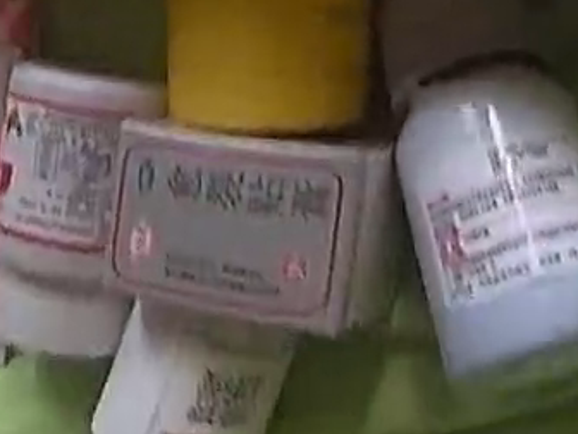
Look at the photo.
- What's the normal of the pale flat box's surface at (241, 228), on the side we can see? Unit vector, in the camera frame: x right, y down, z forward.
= [-0.33, 0.13, -0.93]
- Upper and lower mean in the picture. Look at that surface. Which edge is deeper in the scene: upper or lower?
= lower
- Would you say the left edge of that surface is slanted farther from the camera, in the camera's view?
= yes
